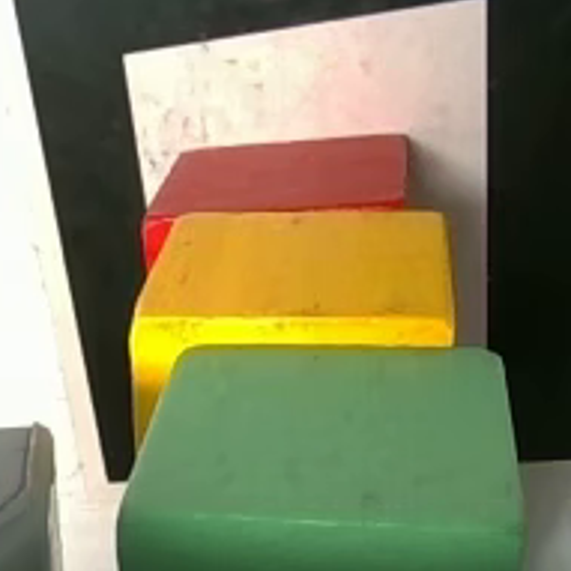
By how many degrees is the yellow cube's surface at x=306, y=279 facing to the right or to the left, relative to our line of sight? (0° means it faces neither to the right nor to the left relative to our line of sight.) 2 deg left
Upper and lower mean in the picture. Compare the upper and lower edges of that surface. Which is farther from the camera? upper
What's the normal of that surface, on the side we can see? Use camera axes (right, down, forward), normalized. x=-0.02, y=-0.92, z=-0.40
